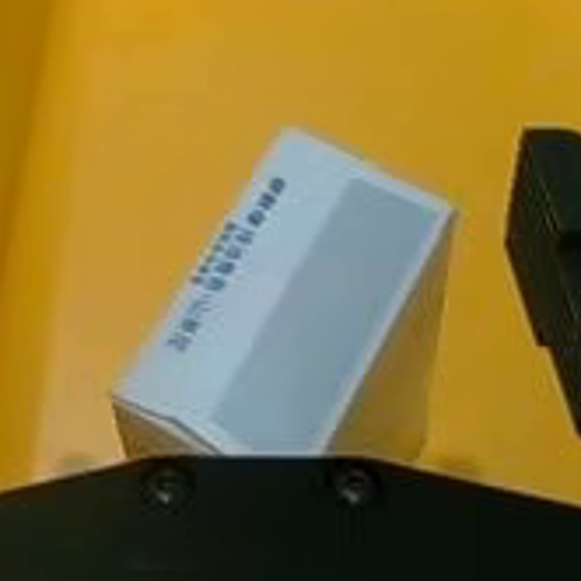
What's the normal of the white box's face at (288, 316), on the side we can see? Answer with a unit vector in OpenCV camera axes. x=0.07, y=-0.42, z=-0.91
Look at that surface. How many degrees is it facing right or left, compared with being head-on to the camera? 4 deg right
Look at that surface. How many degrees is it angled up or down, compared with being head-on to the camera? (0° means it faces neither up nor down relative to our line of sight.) 24 deg up
